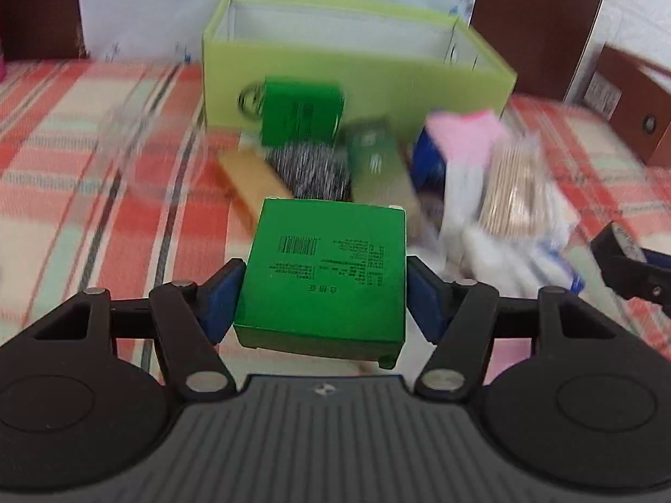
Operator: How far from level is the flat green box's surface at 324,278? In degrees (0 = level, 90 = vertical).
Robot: 11°
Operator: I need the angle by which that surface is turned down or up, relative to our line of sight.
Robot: 27° up
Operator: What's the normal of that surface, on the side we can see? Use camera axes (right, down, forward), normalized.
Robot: (0.02, -0.51, -0.86)
